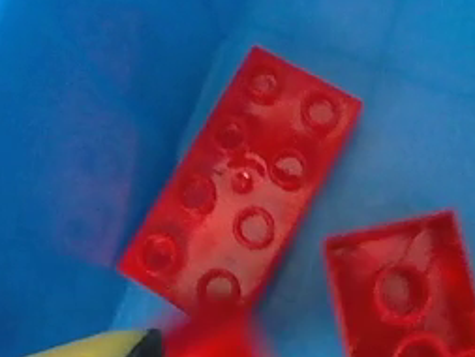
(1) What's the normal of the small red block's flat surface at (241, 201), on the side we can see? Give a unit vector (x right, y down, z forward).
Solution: x=-0.08, y=-0.14, z=-0.99
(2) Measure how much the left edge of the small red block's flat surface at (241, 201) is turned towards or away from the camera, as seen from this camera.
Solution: Away from the camera by 4 degrees.
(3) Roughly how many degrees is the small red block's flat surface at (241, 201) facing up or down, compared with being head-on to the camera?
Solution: Up by 6 degrees.
